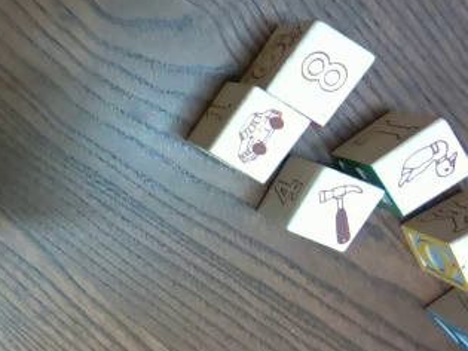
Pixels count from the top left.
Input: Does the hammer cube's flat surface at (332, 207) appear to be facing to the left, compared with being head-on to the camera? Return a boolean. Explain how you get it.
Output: Normal (right, down, forward): x=0.37, y=0.21, z=-0.91
Result: False
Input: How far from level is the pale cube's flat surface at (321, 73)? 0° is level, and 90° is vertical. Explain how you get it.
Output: Normal (right, down, forward): x=0.40, y=0.19, z=-0.90
Up: x=0.40, y=0.22, z=-0.89
Result: 2 deg
